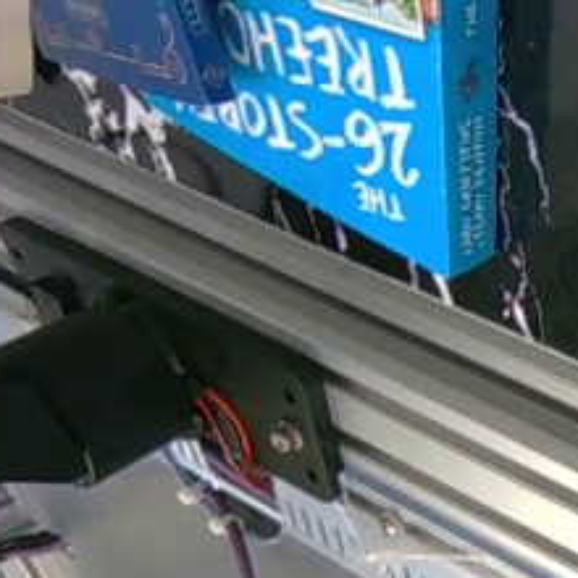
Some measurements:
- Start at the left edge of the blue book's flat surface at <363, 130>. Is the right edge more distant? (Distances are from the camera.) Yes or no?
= No
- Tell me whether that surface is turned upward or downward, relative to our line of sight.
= Down
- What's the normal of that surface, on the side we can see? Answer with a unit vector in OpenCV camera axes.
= [-0.75, 0.42, -0.51]
